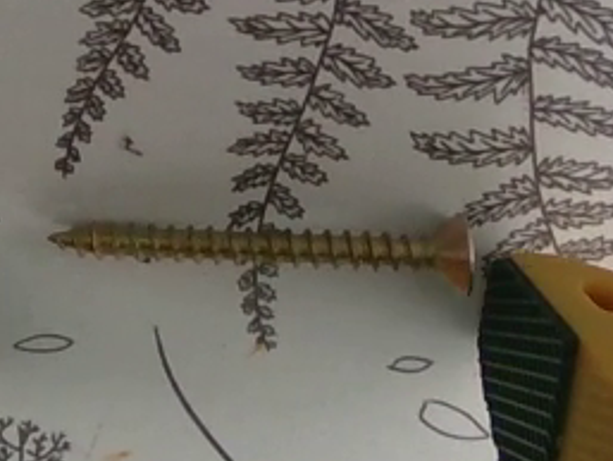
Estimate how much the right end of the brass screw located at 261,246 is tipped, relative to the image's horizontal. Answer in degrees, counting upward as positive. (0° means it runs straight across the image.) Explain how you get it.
Ends: right 475,254; left 51,237
Result: -2
